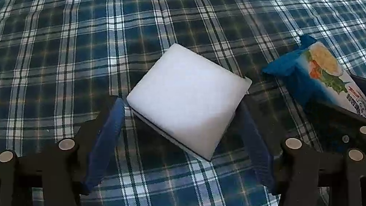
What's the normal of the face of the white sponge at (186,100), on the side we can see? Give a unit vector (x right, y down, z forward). [0.02, -0.35, -0.94]
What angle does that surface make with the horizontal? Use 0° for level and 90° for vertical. 5 deg
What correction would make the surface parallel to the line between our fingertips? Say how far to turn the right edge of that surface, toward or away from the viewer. 0 deg
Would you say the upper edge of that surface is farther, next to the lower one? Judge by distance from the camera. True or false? true
